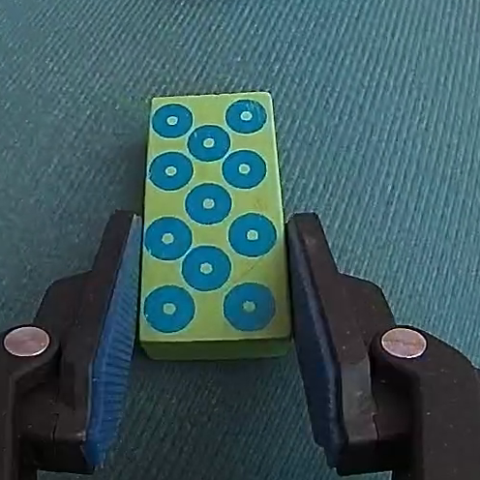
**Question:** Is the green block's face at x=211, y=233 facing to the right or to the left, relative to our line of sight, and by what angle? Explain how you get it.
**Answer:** Normal (right, down, forward): (-0.02, -0.41, -0.91)
Result: Left by 4 degrees.

